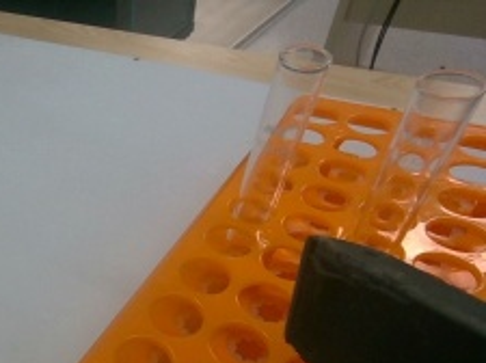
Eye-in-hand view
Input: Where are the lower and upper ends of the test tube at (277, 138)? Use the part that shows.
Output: (251, 221) and (307, 44)
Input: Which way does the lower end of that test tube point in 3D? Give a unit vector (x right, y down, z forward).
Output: (-0.15, 0.70, 0.70)
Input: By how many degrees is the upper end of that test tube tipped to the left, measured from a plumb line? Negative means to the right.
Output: 0
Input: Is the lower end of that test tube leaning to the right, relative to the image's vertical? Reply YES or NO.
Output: NO
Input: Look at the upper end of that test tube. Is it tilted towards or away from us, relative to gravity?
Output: towards us
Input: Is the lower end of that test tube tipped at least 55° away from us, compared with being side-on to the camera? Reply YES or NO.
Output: NO
